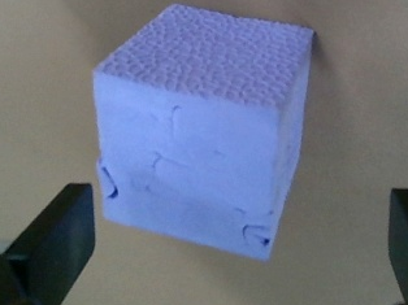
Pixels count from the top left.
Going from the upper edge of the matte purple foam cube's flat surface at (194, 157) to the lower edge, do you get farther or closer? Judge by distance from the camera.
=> farther
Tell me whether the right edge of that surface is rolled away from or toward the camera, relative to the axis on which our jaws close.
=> toward
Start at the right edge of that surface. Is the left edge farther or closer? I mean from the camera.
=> farther
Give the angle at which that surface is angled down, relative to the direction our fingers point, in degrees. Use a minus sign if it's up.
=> 18
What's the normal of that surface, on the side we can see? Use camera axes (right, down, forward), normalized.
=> (-0.35, 0.58, -0.73)
